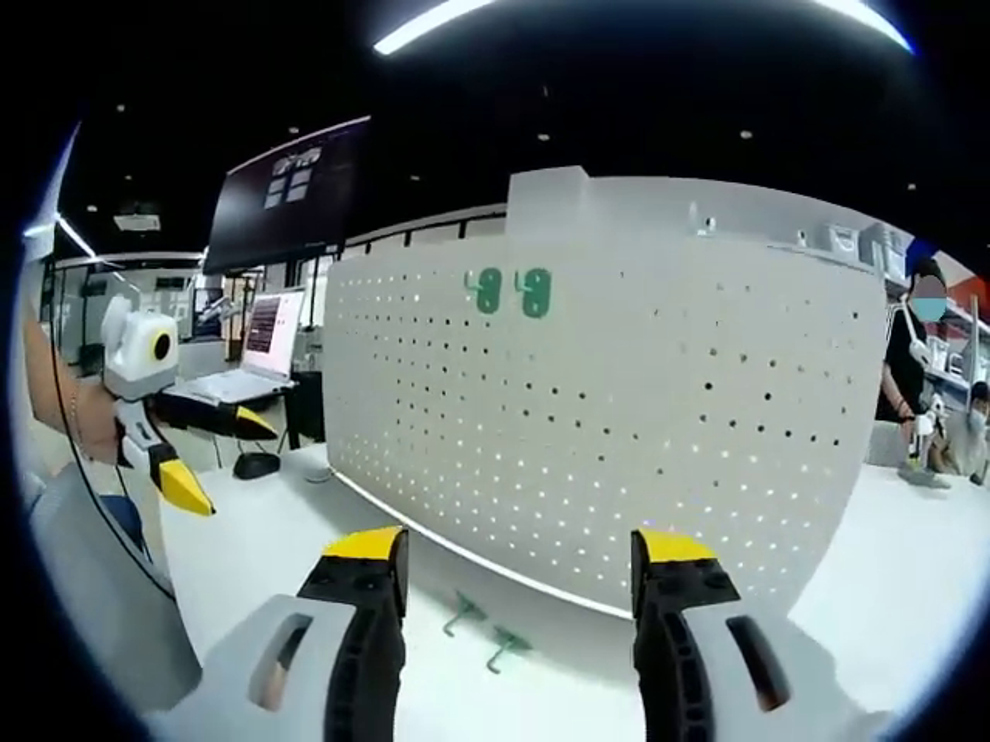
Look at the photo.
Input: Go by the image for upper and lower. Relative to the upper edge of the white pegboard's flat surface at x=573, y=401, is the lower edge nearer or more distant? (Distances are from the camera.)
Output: more distant
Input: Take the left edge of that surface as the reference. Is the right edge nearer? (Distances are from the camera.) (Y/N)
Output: Y
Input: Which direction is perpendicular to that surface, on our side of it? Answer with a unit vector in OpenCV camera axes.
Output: (-0.55, 0.08, -0.83)
